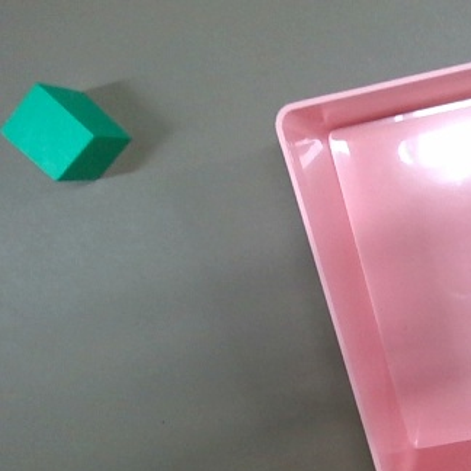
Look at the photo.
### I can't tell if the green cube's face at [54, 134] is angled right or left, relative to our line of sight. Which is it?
left

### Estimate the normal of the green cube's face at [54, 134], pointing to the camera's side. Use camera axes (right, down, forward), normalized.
(-0.36, 0.15, -0.92)

